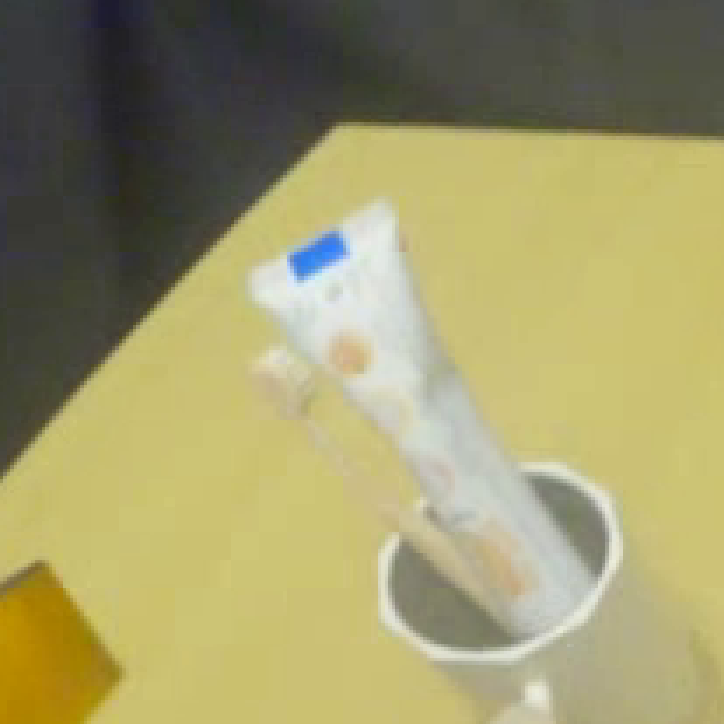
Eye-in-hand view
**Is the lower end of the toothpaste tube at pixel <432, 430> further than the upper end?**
yep

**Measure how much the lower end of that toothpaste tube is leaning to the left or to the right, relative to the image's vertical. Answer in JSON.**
{"direction": "right", "degrees": 34}

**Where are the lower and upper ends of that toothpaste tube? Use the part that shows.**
<570, 618> and <310, 235>

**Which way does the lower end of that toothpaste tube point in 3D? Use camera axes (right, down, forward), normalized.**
[0.48, 0.81, 0.32]

